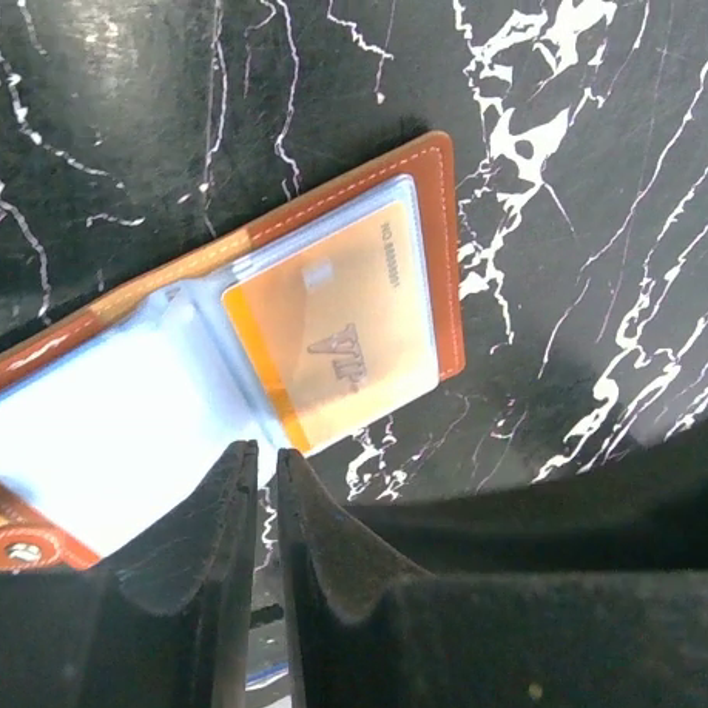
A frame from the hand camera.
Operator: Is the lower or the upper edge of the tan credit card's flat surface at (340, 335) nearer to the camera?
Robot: Upper.
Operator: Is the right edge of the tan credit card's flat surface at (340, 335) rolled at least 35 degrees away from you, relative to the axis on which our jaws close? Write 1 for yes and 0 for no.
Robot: 0
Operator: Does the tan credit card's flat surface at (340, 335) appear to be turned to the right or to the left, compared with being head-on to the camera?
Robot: Right.
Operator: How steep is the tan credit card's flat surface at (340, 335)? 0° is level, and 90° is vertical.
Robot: 1 degree.
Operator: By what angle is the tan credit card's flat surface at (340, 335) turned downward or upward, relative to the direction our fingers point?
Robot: Up by 4 degrees.
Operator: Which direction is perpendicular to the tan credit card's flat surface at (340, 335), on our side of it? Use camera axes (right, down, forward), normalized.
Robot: [0.45, 0.65, -0.61]
